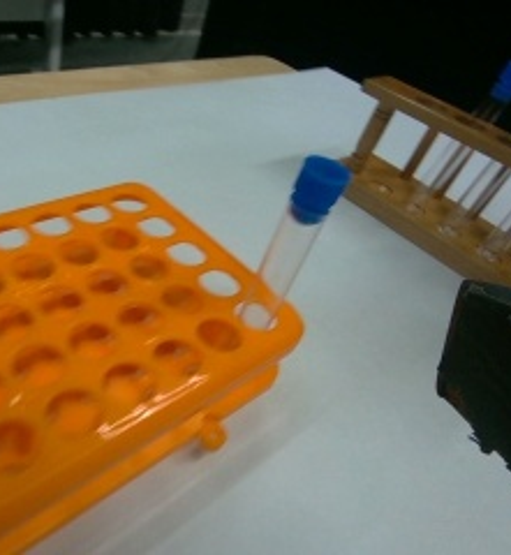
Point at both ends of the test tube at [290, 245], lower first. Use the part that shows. [254, 327] and [329, 159]
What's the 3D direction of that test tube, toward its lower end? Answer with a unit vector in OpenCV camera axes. x=-0.29, y=0.71, z=0.64
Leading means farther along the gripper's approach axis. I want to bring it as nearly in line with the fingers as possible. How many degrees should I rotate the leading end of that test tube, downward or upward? turn it upward by 64°
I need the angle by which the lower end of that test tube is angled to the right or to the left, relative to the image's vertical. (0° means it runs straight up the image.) to the left by 24°
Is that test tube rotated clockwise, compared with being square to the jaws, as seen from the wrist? yep
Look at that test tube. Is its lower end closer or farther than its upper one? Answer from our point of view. farther
